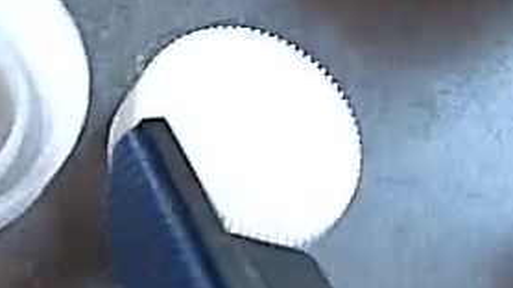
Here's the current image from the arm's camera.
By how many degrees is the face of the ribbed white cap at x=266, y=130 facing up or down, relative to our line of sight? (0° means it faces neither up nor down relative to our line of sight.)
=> 28° up.
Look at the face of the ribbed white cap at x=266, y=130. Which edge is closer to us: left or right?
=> The left edge.
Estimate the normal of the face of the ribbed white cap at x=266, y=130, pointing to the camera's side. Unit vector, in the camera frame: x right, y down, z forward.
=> (0.39, -0.42, -0.82)
